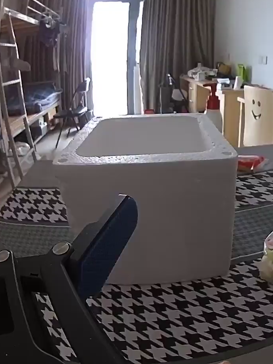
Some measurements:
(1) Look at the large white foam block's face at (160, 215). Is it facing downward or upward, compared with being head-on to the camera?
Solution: down
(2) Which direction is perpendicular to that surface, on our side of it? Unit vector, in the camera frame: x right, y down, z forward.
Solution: [-0.06, 0.48, -0.87]
